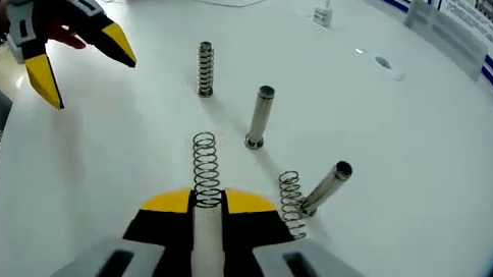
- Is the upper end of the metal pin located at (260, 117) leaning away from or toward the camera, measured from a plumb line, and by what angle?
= 1° toward
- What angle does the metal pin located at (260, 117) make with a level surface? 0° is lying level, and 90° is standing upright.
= 89°
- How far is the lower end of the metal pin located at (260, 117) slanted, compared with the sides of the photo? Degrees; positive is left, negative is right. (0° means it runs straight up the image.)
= 14
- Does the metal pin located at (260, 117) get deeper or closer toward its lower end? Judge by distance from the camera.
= deeper
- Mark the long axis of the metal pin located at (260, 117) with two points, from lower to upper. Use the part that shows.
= (251, 148) and (267, 85)
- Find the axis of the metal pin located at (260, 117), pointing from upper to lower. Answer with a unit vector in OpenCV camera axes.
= x=-0.13, y=0.60, z=0.79
